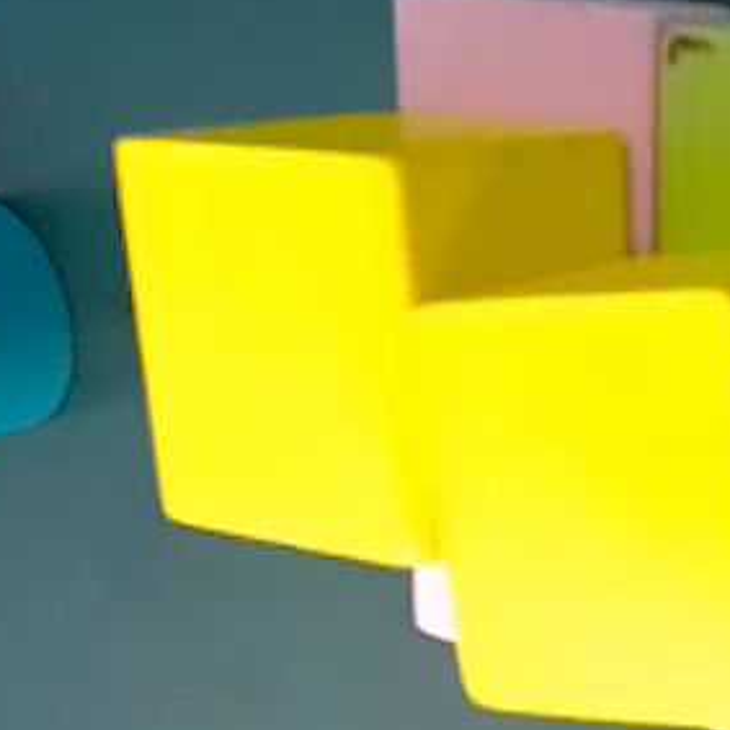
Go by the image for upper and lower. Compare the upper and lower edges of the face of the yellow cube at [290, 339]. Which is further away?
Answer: Lower.
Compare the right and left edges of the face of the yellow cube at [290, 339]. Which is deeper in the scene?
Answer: Left.
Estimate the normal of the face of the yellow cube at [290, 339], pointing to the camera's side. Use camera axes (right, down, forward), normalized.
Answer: x=-0.69, y=0.18, z=-0.70
